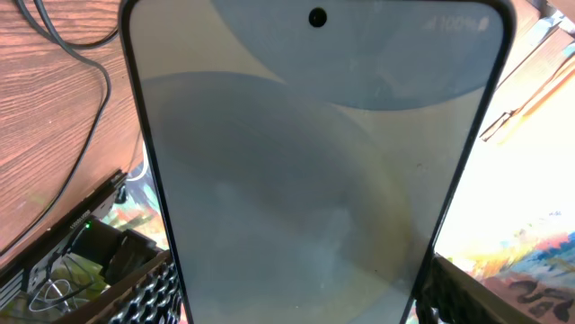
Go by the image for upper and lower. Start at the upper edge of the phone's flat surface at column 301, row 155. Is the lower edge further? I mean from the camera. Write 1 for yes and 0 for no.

1

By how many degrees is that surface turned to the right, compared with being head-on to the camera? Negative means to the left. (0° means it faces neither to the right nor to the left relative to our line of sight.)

0

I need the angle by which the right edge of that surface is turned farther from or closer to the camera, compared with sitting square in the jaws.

2 deg closer.

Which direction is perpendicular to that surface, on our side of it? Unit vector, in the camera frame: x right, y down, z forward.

[-0.04, 0.43, -0.90]

